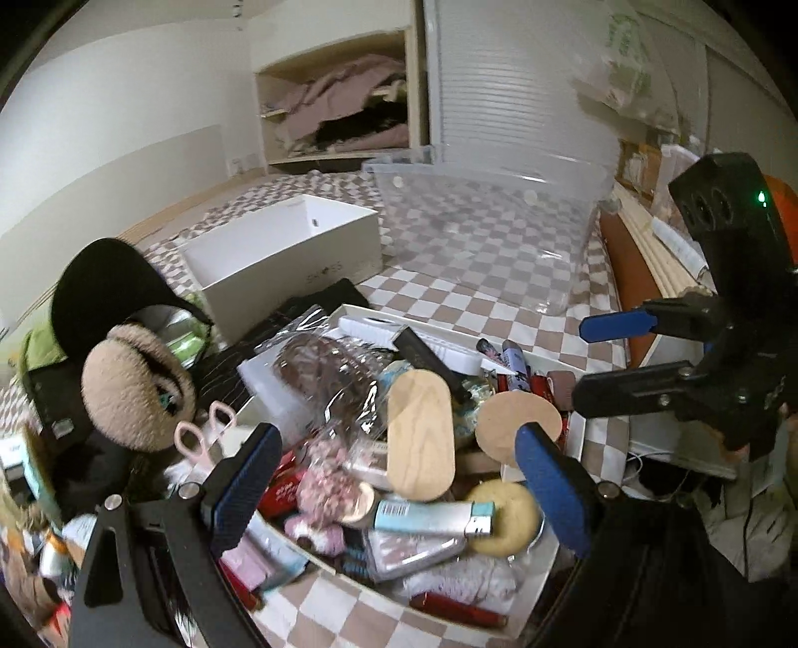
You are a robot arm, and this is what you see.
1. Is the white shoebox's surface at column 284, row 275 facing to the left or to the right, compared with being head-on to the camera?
To the right
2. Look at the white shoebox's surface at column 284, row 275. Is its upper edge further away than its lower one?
No
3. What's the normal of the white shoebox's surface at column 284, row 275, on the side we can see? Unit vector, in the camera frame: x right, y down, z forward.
x=0.71, y=0.41, z=-0.58
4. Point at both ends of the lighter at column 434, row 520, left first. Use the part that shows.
column 372, row 515 and column 495, row 520
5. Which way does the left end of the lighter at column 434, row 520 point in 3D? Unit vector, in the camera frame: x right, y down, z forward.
x=-0.90, y=0.18, z=0.39
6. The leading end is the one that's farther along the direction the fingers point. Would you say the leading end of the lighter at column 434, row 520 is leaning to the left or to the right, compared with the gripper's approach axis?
To the left
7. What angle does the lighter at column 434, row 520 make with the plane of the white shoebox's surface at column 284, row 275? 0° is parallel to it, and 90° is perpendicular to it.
52°
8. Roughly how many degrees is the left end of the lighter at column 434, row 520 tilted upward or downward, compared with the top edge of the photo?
Upward by 3°
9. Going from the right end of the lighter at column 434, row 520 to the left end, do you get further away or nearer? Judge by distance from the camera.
Further away
